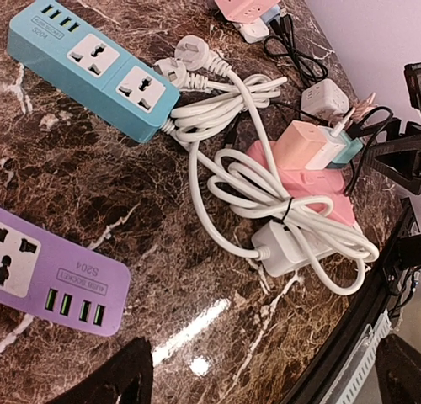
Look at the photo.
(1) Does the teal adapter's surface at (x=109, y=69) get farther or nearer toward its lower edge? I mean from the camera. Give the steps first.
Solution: Normal (right, down, forward): [0.55, -0.23, -0.81]
Result: nearer
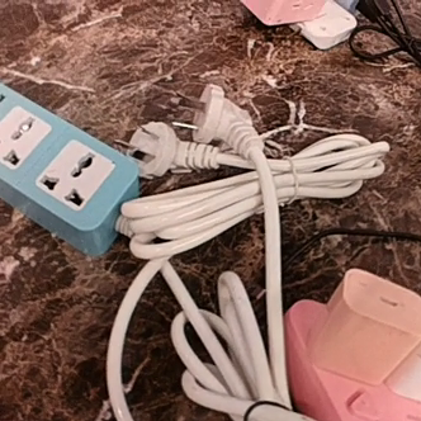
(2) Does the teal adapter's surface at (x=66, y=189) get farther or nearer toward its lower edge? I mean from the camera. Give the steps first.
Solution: Normal (right, down, forward): [0.11, -0.48, -0.87]
Result: nearer
